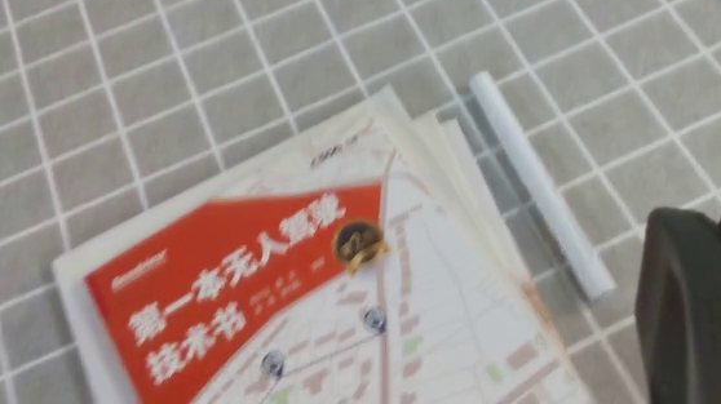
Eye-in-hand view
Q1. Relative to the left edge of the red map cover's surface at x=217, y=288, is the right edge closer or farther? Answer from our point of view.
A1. closer

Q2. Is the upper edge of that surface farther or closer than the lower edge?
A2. farther

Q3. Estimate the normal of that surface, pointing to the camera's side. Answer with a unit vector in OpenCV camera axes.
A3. x=-0.18, y=-0.36, z=-0.92

